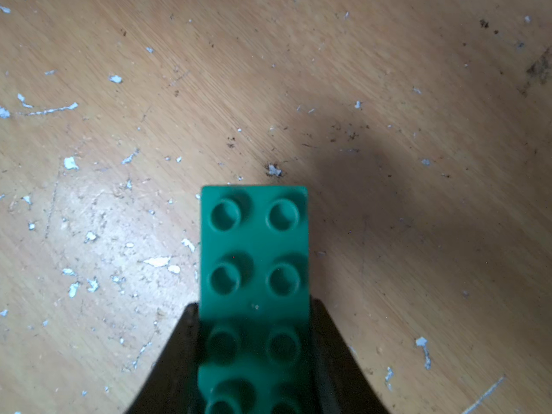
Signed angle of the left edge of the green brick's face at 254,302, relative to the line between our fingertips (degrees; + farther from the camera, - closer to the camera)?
1

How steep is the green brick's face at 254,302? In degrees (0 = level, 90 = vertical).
9°.

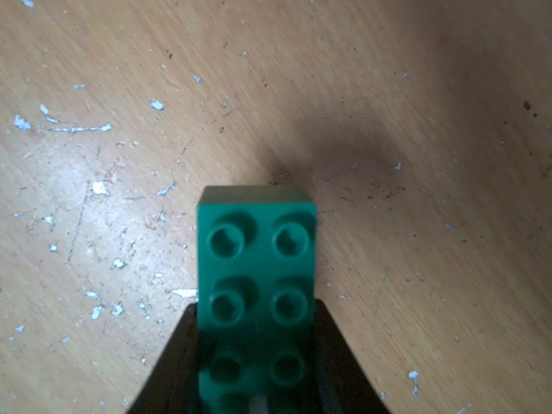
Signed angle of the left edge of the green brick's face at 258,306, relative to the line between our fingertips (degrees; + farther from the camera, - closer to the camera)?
-2

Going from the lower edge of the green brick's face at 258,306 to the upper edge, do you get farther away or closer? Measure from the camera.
Closer.

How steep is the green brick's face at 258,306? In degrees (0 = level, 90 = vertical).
5°.

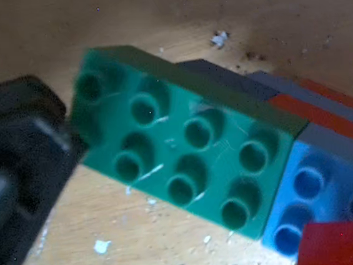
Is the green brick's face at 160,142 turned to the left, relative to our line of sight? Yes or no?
Yes.

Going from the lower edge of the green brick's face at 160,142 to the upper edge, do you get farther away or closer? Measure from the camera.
Closer.

